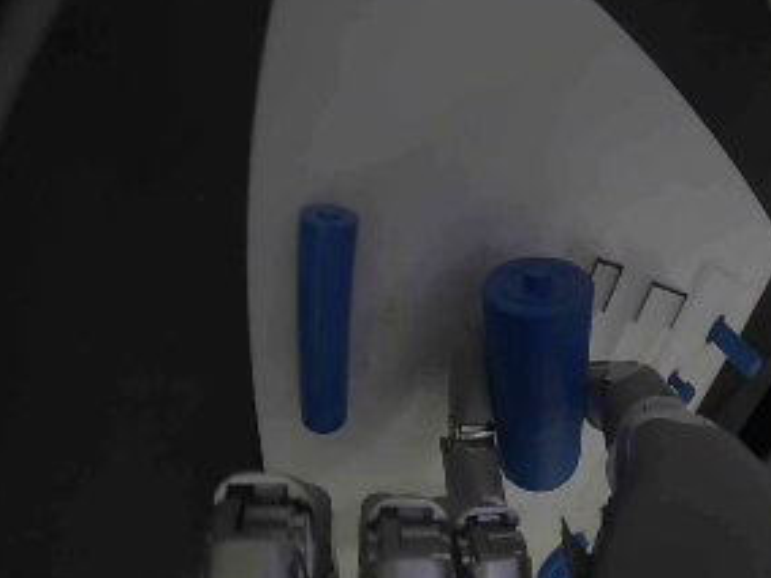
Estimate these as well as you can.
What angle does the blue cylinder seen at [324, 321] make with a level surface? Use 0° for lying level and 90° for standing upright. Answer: 0 degrees
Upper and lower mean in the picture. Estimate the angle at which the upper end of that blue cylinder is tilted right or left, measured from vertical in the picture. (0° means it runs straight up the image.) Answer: right by 1 degree
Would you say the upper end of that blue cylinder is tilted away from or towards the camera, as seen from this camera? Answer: towards
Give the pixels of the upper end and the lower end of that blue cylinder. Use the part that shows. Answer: [330, 207] and [326, 433]
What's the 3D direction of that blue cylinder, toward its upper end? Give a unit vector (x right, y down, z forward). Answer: [0.11, -0.92, -0.38]
